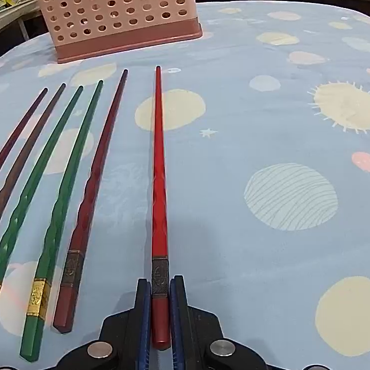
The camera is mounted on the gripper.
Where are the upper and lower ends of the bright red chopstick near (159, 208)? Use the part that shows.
(158, 66) and (161, 350)
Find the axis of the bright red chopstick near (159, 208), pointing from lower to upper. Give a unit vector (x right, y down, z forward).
(-0.06, -0.70, 0.71)
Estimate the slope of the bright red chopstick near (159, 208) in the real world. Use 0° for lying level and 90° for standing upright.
0 degrees
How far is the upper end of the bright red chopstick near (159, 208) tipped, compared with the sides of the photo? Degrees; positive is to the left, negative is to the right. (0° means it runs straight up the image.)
1
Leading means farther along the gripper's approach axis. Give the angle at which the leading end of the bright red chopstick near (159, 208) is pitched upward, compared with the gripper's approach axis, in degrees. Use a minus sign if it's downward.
35
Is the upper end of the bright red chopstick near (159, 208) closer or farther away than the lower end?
farther away
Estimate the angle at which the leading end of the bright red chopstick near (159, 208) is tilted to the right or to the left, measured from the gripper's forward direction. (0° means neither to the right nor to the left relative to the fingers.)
left by 1 degree
